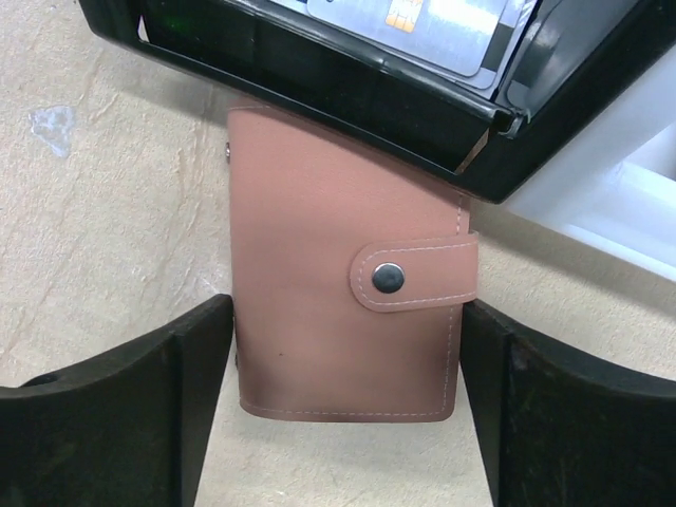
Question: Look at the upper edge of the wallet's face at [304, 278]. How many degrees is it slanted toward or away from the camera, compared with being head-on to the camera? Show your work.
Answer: Normal (right, down, forward): [-0.09, 0.17, -0.98]
Result: 13° toward the camera.

